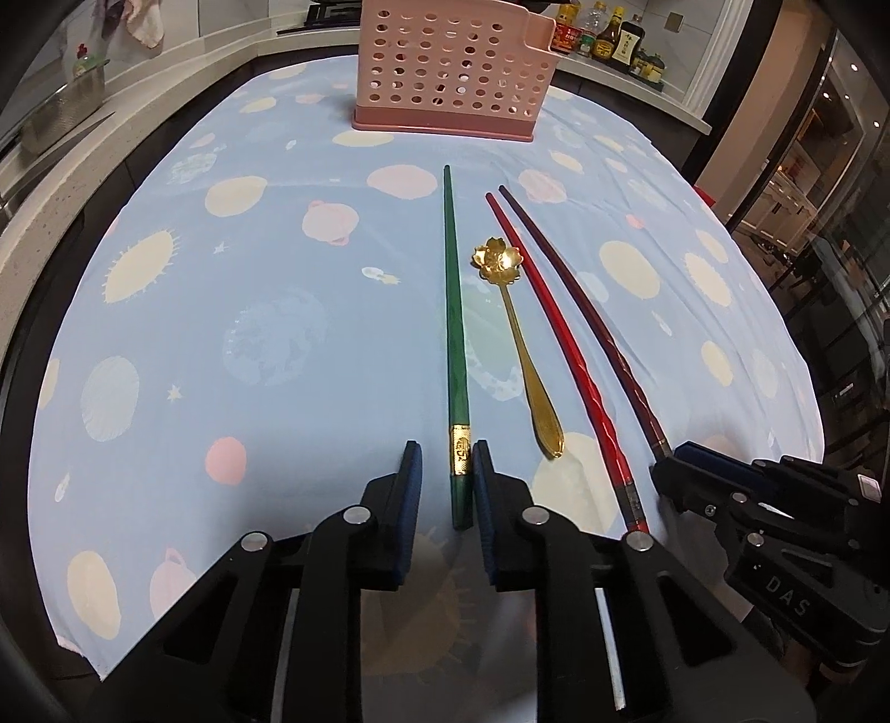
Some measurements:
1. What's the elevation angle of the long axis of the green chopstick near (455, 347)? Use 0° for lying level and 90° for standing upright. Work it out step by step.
Ends: lower (462, 529); upper (446, 165)
Axis, upper to lower (right, down, forward): x=0.02, y=0.87, z=-0.50
Up: x=0.16, y=-0.48, z=-0.86
Result: 1 degree.
